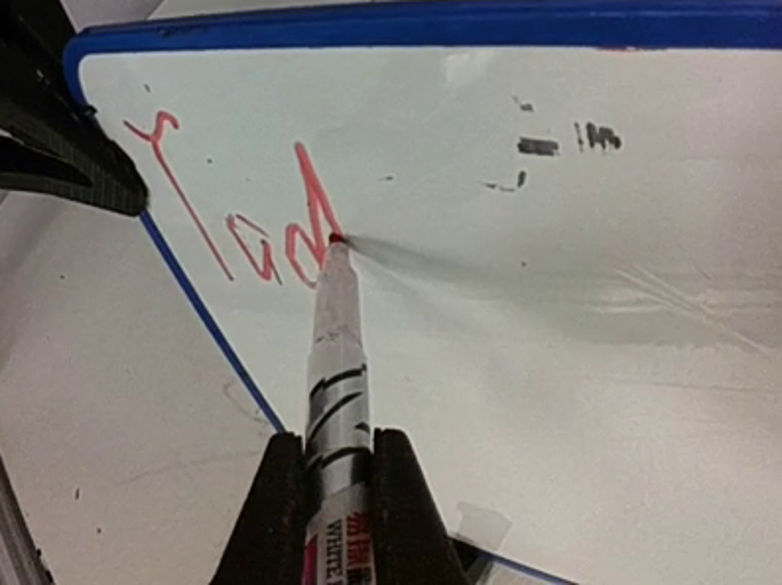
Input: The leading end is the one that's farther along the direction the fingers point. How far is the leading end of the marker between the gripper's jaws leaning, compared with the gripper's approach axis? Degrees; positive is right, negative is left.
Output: 0
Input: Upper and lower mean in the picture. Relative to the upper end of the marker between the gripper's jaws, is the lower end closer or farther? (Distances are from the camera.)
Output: Closer
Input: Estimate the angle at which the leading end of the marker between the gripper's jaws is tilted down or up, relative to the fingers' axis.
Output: Down by 3°
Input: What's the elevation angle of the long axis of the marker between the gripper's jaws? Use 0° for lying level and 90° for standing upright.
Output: 24°
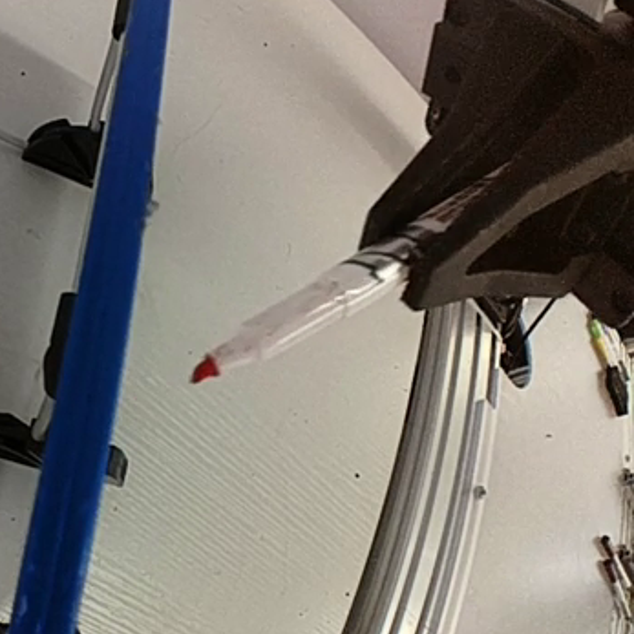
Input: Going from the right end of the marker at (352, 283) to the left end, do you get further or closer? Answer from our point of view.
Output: Closer
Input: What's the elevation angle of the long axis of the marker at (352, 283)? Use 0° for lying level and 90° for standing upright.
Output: 22°
